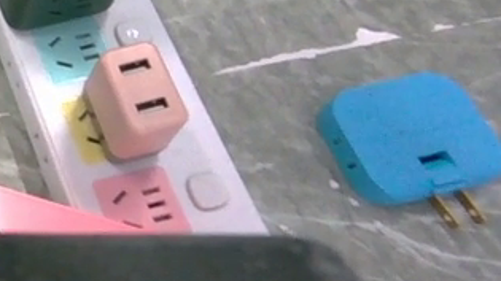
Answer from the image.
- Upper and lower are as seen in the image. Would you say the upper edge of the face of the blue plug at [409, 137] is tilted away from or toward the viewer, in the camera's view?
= away
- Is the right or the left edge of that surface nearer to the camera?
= left
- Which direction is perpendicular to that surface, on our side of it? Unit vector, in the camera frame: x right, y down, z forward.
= [0.38, -0.35, -0.85]
